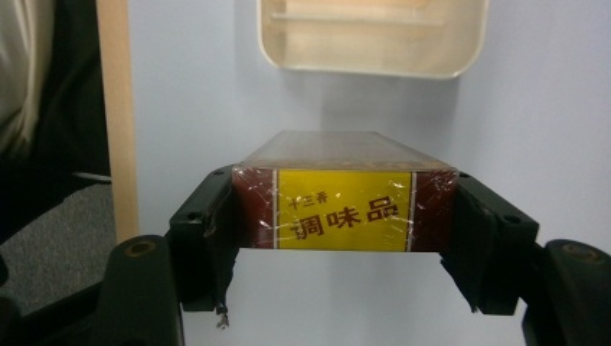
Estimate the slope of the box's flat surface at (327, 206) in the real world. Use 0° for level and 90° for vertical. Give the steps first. Normal (right, down, forward): x=-0.04, y=0.20, z=-0.98
Up: x=0.03, y=0.22, z=-0.97
Result: 4°
